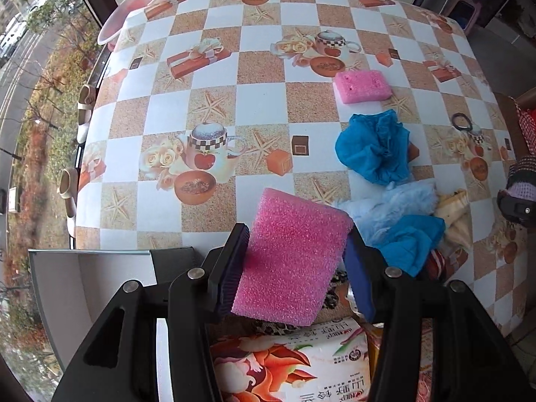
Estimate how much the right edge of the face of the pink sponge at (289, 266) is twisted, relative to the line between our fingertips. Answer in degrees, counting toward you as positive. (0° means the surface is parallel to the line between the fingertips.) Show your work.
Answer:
Normal (right, down, forward): (-0.01, 0.09, -1.00)
Line between the fingertips: (1.00, 0.01, -0.10)
Result: -5
